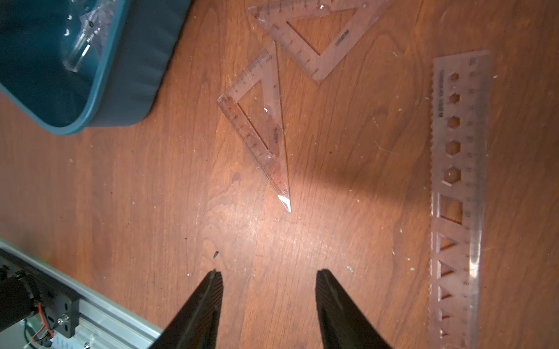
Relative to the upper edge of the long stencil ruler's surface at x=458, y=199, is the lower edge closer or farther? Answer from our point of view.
farther
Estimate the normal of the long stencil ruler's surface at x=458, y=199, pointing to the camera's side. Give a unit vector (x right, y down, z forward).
(-0.23, 0.15, -0.96)
